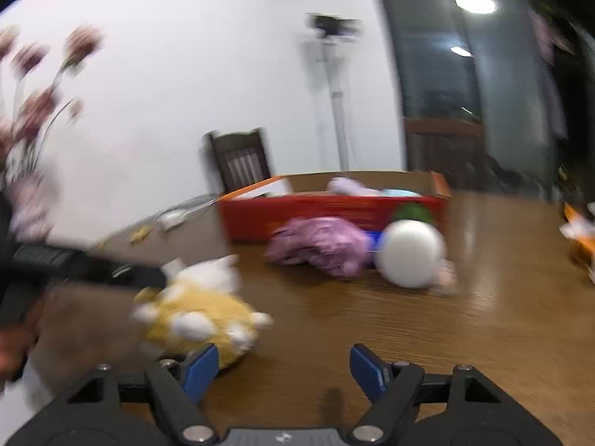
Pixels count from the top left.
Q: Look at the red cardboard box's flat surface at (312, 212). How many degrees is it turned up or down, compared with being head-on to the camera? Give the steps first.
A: Normal (right, down, forward): (-0.39, 0.35, -0.85)
Result: 20° down
